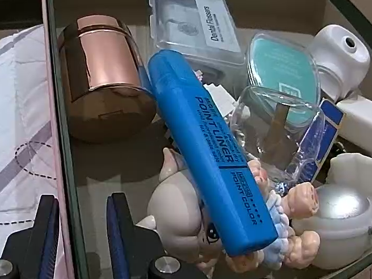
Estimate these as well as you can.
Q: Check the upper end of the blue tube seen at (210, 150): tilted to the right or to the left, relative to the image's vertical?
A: To the left.
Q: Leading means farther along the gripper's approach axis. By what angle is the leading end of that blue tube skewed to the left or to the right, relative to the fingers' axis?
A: To the left by 10°.
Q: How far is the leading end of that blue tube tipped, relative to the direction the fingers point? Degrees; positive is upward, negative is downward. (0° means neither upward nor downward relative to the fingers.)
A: 31
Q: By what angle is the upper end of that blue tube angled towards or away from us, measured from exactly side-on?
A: Away from us by 34°.
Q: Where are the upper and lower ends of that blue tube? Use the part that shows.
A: (158, 51) and (254, 252)
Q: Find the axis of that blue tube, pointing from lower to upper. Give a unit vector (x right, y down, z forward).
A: (-0.35, -0.76, 0.55)
